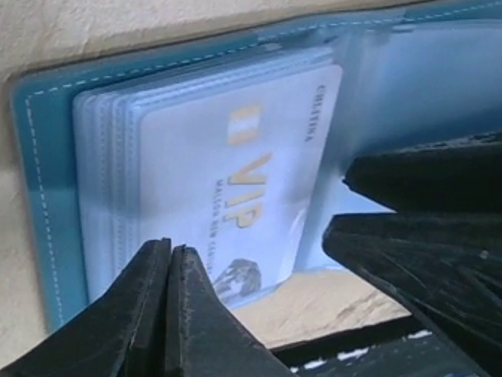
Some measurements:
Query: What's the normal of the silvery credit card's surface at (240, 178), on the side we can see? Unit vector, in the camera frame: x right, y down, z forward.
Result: (0.50, 0.63, -0.59)
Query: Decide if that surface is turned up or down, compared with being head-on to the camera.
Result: down
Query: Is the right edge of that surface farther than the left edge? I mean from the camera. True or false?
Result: true
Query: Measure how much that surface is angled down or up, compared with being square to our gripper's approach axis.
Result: up by 7 degrees
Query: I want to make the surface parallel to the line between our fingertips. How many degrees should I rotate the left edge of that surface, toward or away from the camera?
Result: turn it away from the camera by 27 degrees
